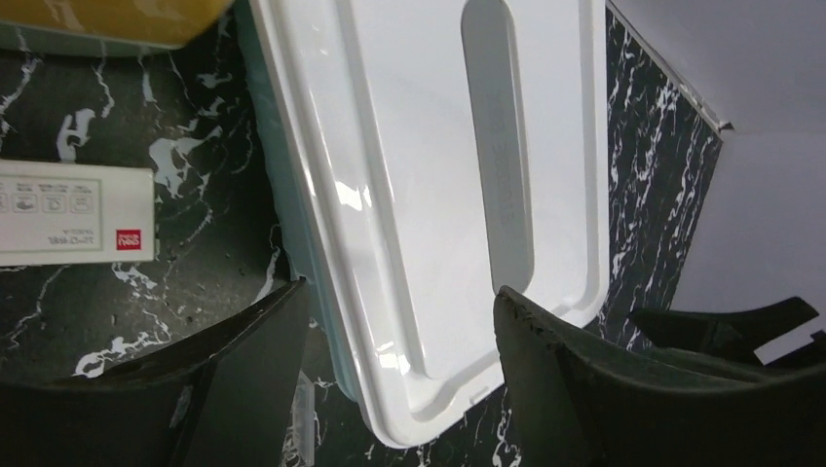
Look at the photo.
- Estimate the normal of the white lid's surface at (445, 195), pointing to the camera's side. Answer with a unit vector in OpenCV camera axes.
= (0.59, 0.15, -0.79)
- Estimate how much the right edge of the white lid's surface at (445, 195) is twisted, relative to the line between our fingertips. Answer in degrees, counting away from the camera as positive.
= 35
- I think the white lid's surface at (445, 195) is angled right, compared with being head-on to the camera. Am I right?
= yes
